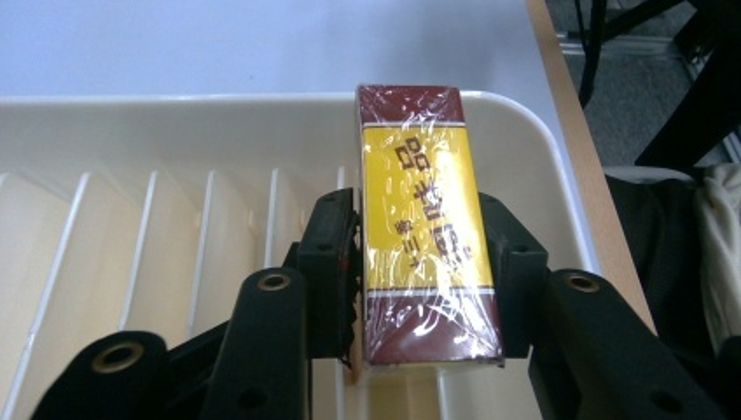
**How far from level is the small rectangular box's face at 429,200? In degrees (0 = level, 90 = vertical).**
4 deg.

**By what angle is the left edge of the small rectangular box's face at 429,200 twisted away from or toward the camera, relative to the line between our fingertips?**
6 deg toward.

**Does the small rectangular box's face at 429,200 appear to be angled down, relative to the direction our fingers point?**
Nope.

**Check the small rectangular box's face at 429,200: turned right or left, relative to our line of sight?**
Right.

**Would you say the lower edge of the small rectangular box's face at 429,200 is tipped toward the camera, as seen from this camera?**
Yep.

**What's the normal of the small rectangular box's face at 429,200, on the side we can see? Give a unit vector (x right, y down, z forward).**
[0.10, -0.40, -0.91]

